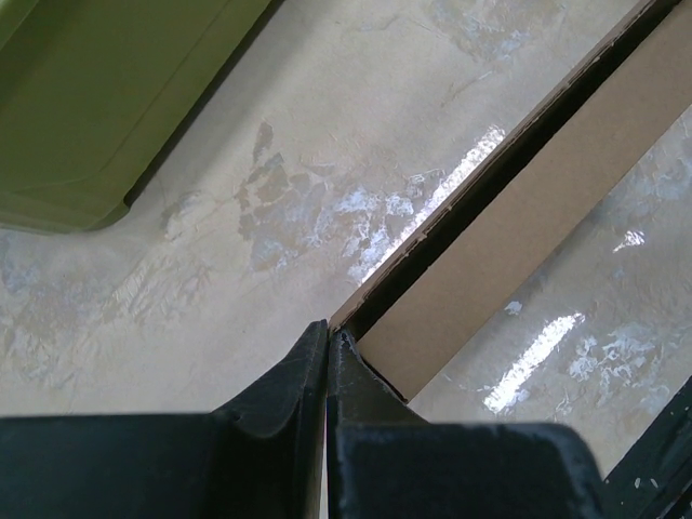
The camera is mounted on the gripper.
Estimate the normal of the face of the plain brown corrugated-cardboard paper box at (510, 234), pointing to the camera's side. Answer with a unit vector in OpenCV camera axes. (-0.03, -0.03, -1.00)
